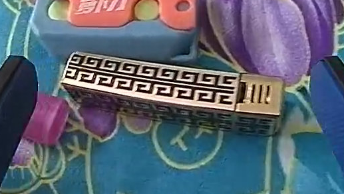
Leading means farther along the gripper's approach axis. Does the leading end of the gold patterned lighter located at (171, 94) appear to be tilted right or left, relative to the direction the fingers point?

Left.

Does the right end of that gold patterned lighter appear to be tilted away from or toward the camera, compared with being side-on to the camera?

Toward.

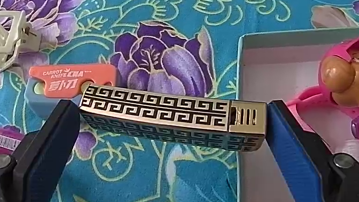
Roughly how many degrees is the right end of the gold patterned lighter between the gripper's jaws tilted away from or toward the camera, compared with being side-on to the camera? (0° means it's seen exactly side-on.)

Toward by 6°.

